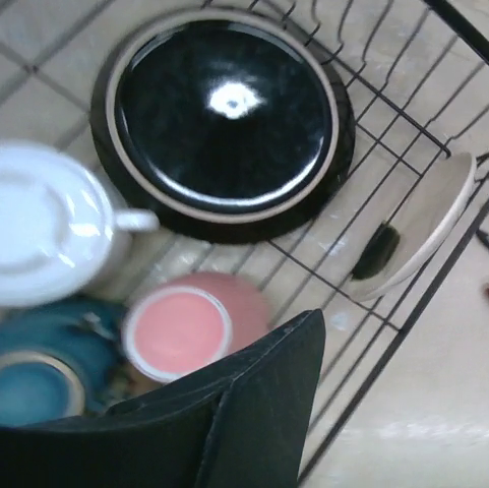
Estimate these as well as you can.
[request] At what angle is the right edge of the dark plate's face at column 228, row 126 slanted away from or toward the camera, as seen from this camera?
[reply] toward by 5 deg
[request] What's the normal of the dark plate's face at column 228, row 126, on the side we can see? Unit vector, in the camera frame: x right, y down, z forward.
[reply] [-0.07, -0.06, -1.00]
